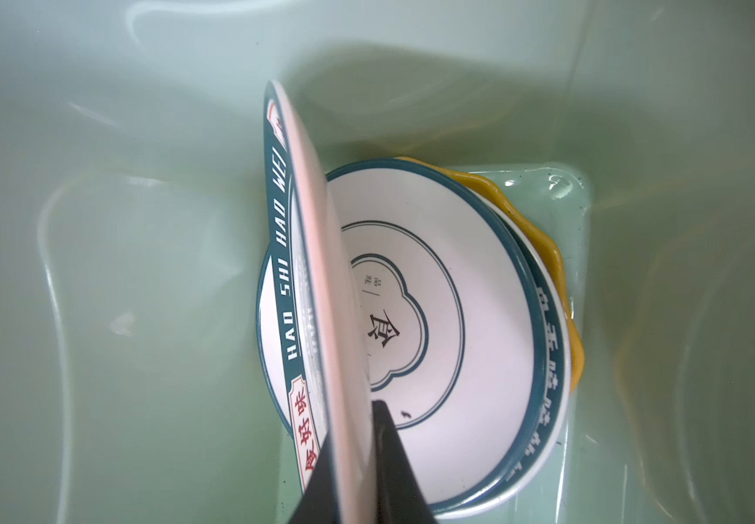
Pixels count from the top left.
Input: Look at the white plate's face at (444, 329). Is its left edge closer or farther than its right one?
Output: farther
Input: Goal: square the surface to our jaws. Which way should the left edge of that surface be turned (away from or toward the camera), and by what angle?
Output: turn it 27 degrees toward the camera
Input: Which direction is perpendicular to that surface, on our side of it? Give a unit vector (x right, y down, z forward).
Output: (-0.39, 0.00, -0.92)
